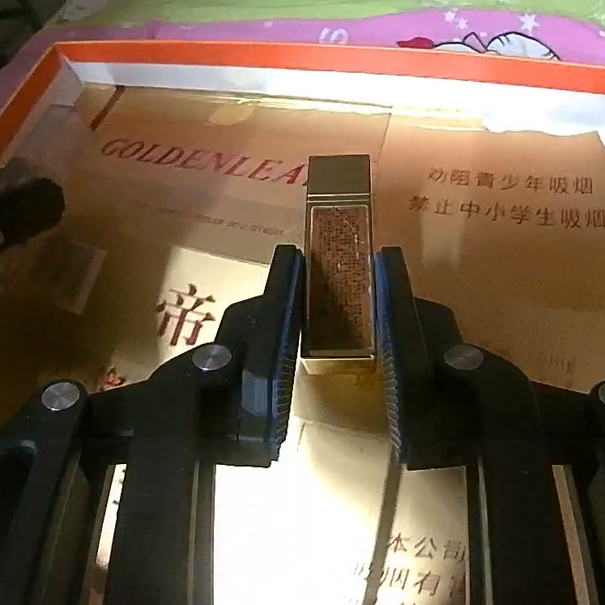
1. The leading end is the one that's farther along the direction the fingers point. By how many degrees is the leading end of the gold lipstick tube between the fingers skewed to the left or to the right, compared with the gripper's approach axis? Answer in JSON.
{"direction": "none", "degrees": 0}
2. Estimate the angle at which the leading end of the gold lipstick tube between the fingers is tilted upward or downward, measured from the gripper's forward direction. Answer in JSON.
{"direction": "up", "degrees": 35}
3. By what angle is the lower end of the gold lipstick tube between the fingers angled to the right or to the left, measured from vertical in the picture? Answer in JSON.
{"direction": "none", "degrees": 0}
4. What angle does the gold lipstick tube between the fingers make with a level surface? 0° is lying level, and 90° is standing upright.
1 degree.
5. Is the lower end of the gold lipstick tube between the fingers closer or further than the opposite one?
Closer.
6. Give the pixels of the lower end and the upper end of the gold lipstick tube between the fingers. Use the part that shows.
(340, 359) and (339, 154)
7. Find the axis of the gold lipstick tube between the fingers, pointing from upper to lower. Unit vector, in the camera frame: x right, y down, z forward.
x=-0.03, y=0.93, z=-0.36
